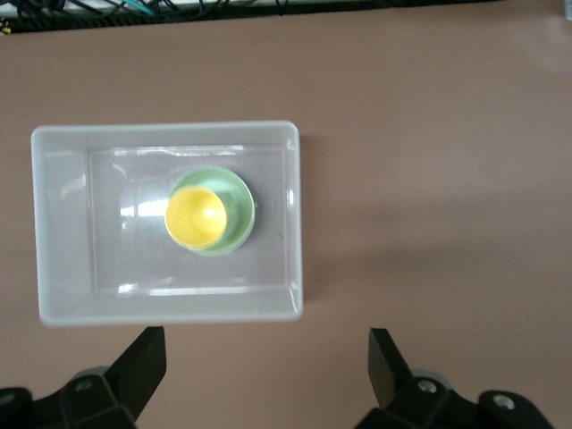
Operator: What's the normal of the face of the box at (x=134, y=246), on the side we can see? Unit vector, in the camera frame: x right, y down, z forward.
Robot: [0.02, 0.03, -1.00]
